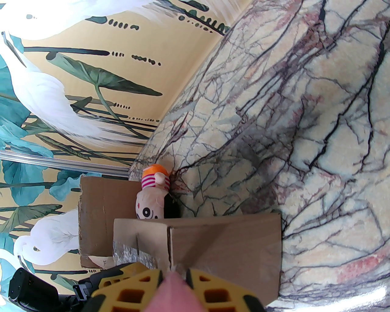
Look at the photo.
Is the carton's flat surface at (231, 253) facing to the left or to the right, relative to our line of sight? Right
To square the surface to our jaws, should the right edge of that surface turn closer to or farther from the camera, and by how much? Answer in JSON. {"turn": "closer", "degrees": 28}
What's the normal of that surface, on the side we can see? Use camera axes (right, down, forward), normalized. [0.55, -0.21, -0.81]
